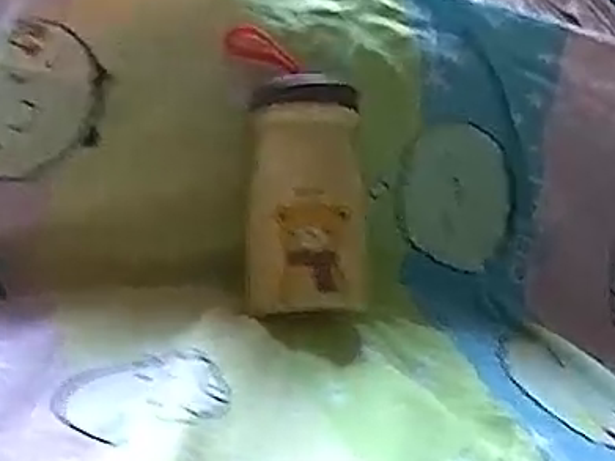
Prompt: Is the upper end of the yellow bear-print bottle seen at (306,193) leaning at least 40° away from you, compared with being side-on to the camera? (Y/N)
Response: N

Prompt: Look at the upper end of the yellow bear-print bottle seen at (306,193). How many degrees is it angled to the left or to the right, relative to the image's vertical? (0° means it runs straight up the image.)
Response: 0°

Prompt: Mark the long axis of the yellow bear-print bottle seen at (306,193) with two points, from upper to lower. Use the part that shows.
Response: (306,74) and (308,313)

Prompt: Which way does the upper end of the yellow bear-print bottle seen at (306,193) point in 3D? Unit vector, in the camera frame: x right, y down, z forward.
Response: x=-0.03, y=-0.96, z=0.28

